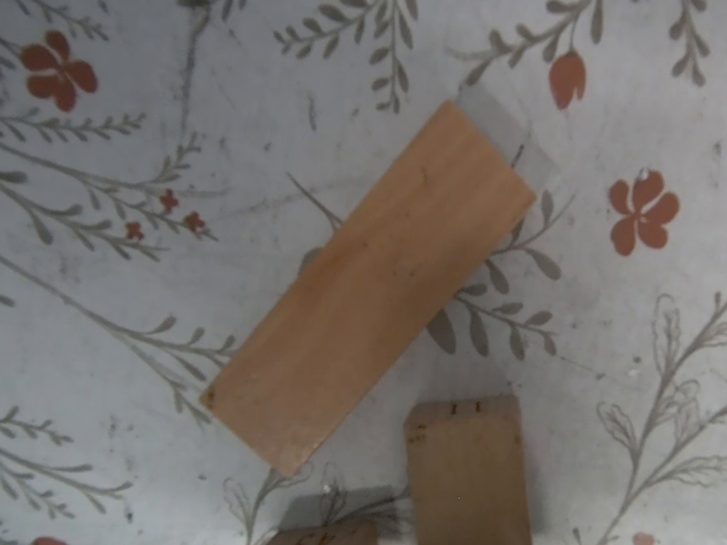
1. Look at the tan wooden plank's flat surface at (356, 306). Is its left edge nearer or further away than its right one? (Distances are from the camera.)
further away
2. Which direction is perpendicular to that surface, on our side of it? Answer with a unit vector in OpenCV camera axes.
[-0.25, 0.02, -0.97]
